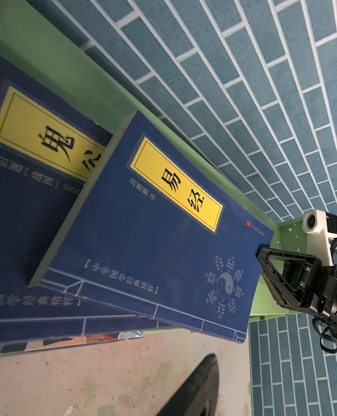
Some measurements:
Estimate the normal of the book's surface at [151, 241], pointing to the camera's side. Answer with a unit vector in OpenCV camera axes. x=0.62, y=-0.17, z=-0.77
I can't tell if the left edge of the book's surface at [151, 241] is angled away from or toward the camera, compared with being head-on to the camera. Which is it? toward
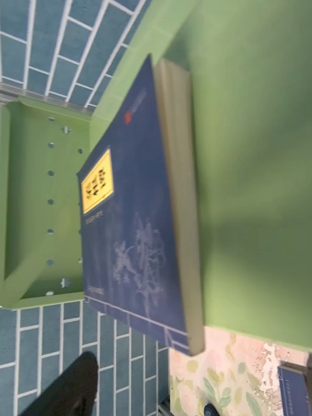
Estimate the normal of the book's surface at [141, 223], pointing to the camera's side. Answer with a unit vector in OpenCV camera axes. x=-0.88, y=0.01, z=-0.47
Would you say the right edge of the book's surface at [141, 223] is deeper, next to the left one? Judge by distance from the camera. no
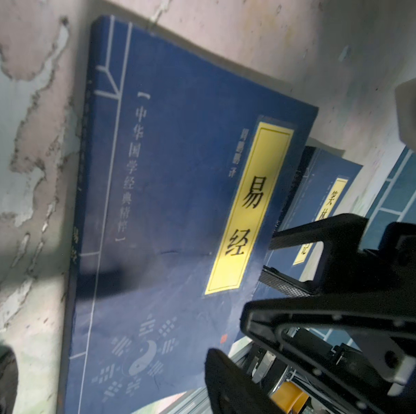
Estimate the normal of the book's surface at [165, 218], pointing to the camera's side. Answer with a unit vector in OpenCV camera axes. x=0.74, y=0.30, z=-0.60
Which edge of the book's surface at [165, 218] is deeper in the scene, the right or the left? right
